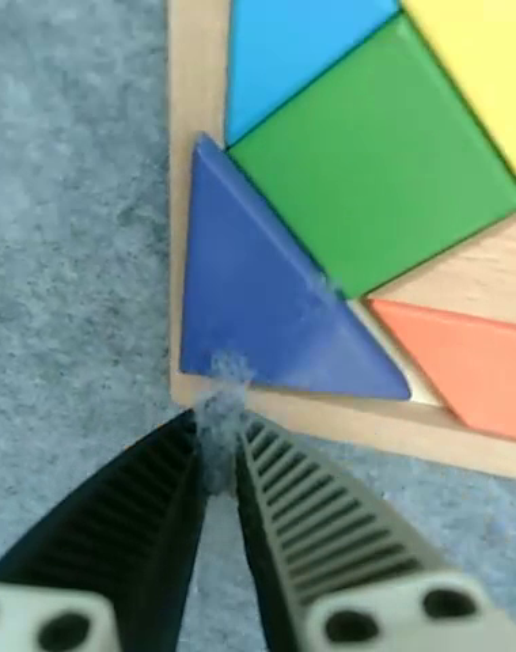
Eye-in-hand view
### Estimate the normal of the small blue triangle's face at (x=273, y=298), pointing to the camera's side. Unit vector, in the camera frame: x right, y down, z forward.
[-0.18, 0.53, -0.83]

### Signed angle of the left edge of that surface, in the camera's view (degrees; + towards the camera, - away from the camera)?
-10

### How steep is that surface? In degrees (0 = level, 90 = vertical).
2 degrees

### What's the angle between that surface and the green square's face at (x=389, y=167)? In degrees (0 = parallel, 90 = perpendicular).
2 degrees

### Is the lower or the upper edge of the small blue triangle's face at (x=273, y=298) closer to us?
upper

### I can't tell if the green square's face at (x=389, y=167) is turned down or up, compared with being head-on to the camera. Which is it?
down

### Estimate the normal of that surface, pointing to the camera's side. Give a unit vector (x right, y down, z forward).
[-0.20, 0.51, -0.84]

